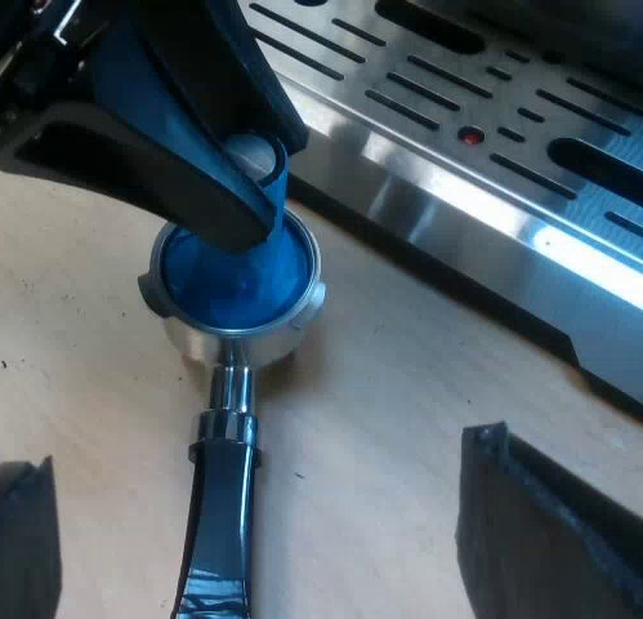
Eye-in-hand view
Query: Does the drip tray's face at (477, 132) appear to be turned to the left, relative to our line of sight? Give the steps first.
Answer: Normal (right, down, forward): (0.07, -0.58, -0.81)
Result: No
